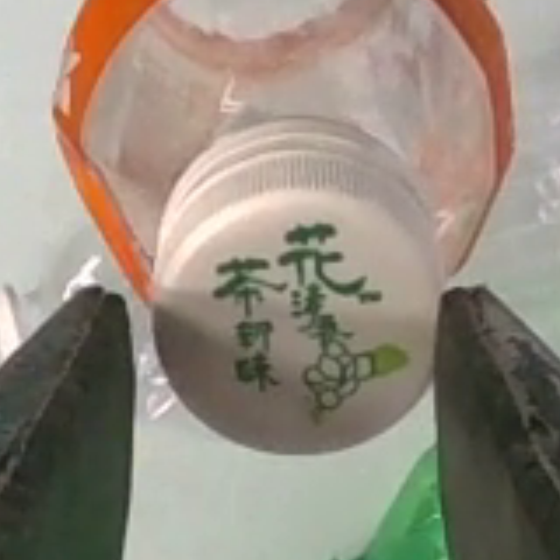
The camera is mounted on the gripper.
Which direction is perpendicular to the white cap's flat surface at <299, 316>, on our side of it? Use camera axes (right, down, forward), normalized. (0.08, 0.36, -0.93)
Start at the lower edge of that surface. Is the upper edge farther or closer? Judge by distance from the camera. closer
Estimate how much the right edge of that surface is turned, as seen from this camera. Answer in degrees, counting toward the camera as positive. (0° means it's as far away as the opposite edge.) -6
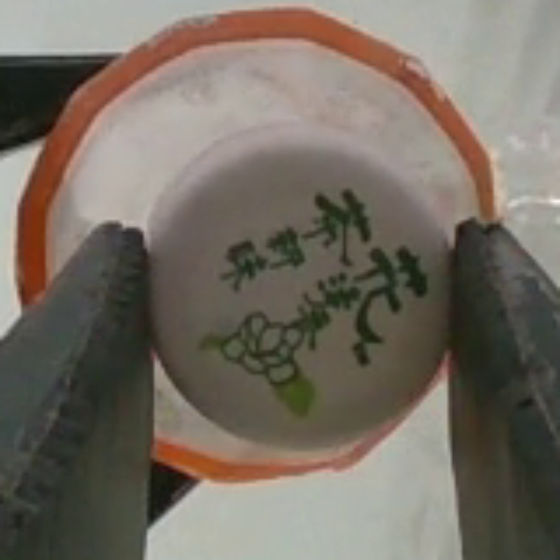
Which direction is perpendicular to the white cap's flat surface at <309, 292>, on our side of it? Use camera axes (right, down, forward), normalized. (0.07, 0.22, -0.97)
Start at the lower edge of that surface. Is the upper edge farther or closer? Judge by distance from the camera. closer
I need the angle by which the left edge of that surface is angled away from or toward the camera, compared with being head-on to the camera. 5° toward
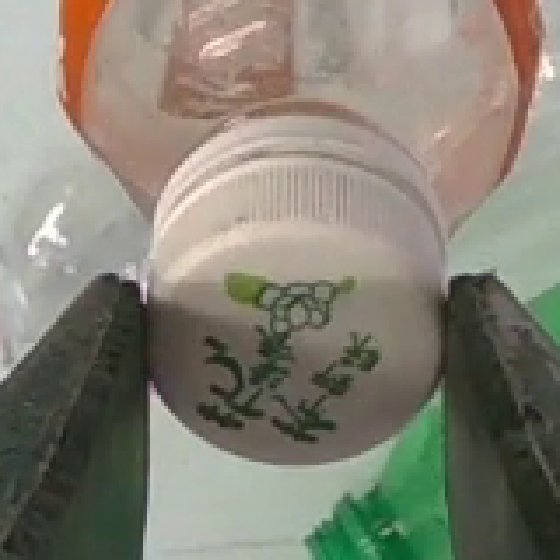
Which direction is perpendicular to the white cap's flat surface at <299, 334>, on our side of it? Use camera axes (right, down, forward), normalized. (0.03, 0.46, -0.89)
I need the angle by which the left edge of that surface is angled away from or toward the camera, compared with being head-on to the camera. 3° toward
